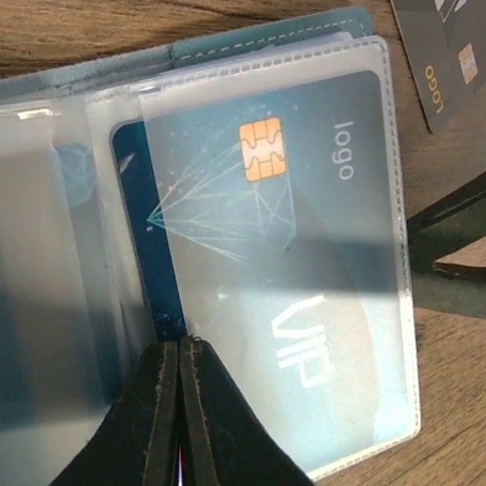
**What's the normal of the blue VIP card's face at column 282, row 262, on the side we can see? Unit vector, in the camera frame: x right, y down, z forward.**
x=0.39, y=0.29, z=-0.87

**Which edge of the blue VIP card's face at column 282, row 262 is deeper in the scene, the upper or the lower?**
lower

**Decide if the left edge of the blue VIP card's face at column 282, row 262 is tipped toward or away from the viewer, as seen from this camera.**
toward

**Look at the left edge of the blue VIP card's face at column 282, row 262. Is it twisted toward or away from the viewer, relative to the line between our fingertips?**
toward

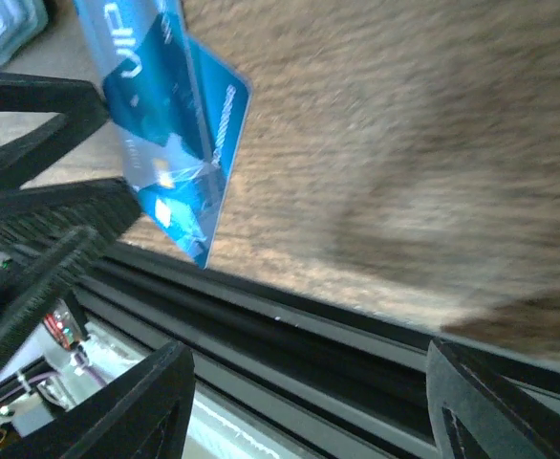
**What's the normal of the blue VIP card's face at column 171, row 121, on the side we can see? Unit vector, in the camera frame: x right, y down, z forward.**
x=-0.62, y=0.46, z=-0.63

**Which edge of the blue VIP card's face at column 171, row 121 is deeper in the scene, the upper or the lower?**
lower

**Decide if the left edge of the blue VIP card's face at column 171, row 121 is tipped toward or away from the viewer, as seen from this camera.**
away

